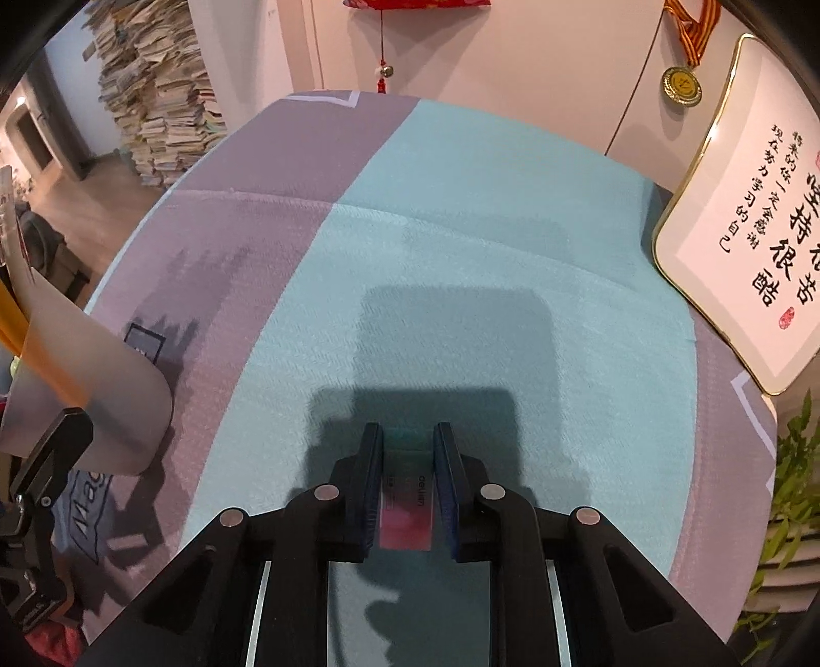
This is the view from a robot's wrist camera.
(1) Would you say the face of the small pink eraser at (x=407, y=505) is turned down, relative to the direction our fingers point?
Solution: no
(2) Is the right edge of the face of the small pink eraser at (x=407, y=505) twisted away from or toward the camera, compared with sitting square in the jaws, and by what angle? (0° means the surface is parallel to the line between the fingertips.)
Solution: away from the camera by 3°
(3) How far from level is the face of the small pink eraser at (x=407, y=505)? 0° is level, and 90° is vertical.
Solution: 4°
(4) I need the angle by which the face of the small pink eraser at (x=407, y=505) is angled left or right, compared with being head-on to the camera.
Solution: right by 3°
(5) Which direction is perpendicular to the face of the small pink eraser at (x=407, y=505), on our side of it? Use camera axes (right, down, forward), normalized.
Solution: [0.06, -0.36, -0.93]
